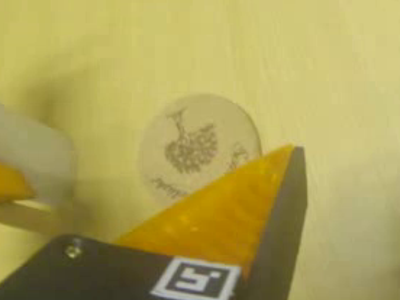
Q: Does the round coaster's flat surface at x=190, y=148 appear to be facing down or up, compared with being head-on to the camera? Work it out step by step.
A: Normal (right, down, forward): (-0.58, -0.19, -0.79)
Result: Up.
